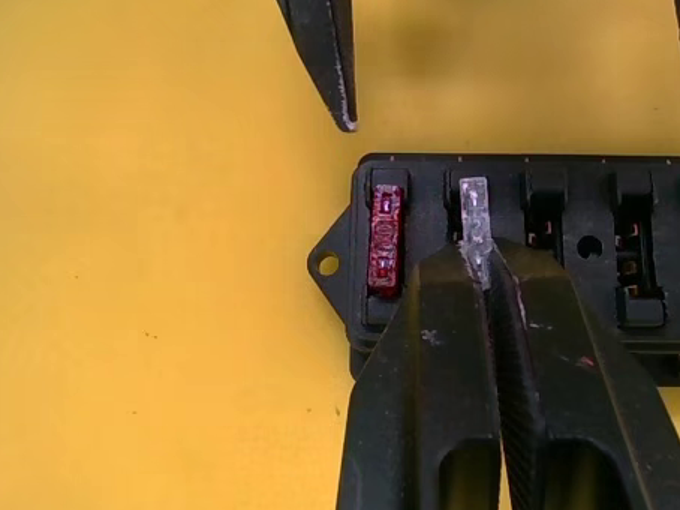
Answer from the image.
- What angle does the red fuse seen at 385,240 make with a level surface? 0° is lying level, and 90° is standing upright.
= 1°
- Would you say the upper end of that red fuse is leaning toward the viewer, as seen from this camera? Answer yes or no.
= no
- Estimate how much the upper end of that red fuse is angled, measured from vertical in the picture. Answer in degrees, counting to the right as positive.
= 3
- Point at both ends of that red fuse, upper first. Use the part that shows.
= 388,184 and 381,296
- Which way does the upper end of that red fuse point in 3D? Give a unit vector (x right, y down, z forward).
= [0.07, -0.98, 0.20]
